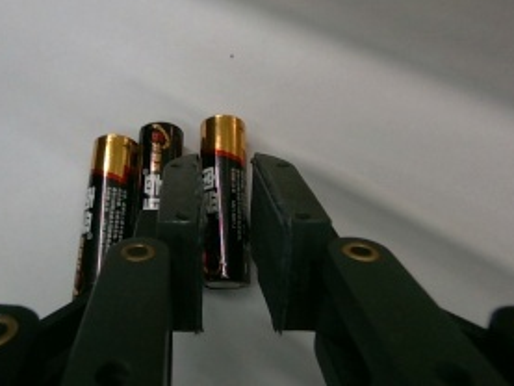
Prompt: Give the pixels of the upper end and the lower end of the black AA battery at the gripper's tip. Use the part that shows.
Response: x=220, y=115 and x=228, y=286

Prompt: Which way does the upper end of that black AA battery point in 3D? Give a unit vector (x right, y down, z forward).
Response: [-0.07, -0.96, 0.26]

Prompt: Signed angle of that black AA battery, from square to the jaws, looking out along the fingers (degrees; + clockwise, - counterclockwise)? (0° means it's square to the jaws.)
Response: -2

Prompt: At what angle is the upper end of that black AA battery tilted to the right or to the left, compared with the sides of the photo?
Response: left by 3°

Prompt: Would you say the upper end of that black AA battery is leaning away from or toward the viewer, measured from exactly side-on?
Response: away

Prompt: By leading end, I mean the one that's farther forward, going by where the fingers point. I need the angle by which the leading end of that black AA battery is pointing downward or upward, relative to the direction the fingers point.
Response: up by 52°

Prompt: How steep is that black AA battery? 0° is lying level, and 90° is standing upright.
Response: 7°

